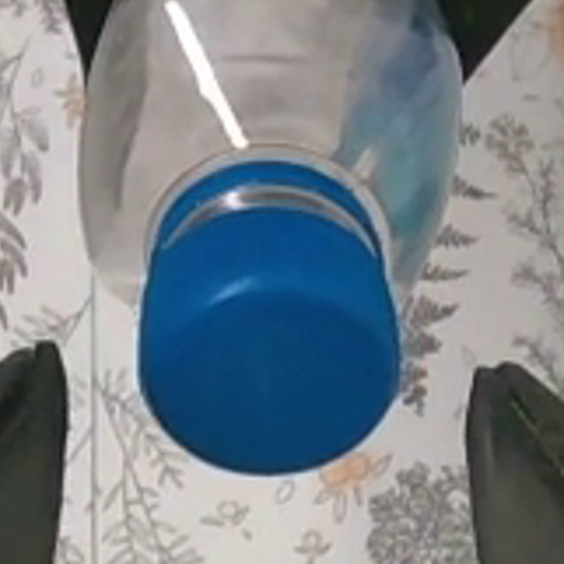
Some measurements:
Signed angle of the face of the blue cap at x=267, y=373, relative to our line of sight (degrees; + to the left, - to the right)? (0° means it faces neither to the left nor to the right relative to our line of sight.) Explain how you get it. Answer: Normal (right, down, forward): (0.08, 0.50, -0.86)
Result: -5
